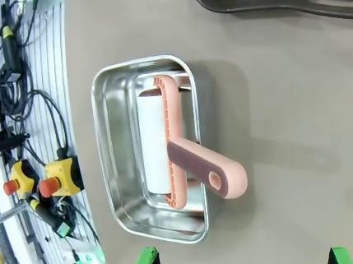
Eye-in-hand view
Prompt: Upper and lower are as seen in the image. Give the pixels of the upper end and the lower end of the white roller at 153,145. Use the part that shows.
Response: 149,95 and 158,194

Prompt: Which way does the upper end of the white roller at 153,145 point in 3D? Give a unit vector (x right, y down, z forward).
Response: (-0.07, -0.98, -0.21)

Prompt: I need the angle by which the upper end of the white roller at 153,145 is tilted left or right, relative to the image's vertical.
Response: left by 5 degrees

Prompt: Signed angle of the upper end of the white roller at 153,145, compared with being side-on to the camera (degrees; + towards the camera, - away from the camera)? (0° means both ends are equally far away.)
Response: 15

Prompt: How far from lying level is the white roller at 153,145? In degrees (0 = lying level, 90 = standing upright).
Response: 1 degree

